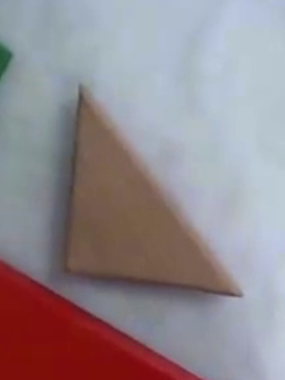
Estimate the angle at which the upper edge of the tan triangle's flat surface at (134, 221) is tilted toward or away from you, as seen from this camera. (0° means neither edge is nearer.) 0 degrees
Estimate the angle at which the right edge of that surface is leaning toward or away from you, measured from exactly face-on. toward me by 6 degrees
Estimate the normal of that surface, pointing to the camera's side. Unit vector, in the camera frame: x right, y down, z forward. x=-0.09, y=-0.05, z=-0.99
